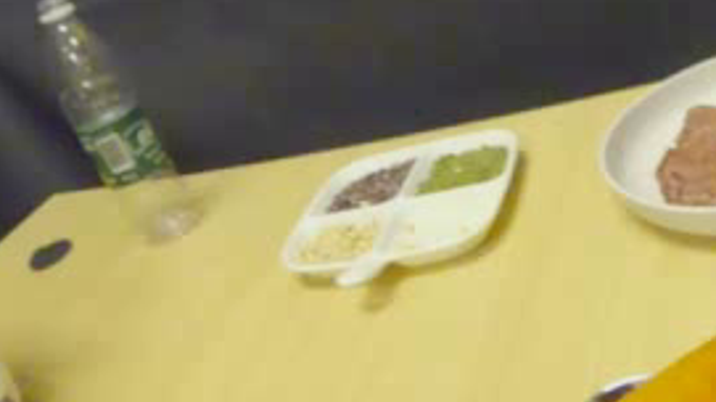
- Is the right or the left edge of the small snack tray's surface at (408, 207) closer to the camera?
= The right edge.
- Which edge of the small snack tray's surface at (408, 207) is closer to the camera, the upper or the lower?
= The lower edge.
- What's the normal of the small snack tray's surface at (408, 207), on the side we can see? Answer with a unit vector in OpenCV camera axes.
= (-0.43, -0.82, -0.38)
